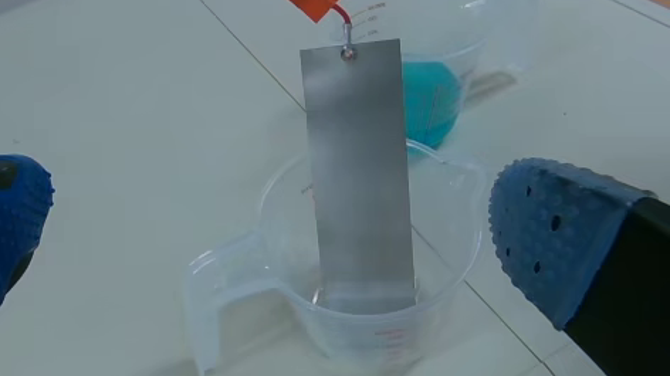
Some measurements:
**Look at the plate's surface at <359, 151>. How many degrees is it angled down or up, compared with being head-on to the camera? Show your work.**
Normal (right, down, forward): x=0.10, y=0.34, z=-0.94
Result: 16° down

